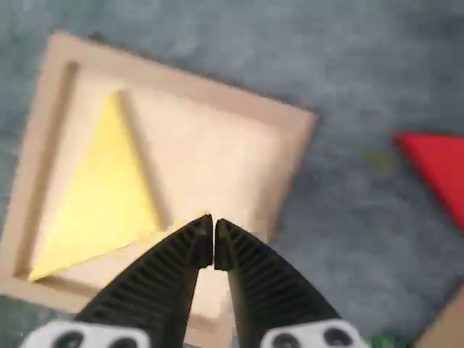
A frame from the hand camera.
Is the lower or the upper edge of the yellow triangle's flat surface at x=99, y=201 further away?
Lower

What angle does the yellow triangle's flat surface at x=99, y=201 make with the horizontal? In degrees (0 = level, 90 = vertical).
7 deg

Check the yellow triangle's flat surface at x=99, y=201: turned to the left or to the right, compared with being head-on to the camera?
Left

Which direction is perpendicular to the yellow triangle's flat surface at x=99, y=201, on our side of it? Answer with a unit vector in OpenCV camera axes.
x=-0.13, y=0.09, z=-0.99

